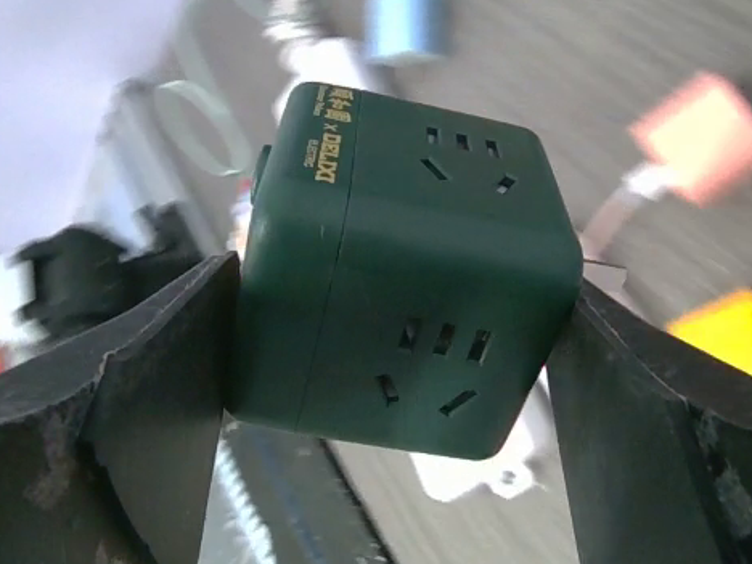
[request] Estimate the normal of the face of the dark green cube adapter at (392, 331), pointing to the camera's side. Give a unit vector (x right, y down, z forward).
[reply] [-0.02, 0.59, -0.81]
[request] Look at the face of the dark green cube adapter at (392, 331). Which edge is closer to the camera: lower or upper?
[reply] The upper edge
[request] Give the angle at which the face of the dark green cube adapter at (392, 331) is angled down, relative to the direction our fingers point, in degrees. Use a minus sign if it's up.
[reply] -21
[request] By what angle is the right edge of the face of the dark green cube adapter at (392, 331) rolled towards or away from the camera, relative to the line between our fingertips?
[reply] 1° away from the camera
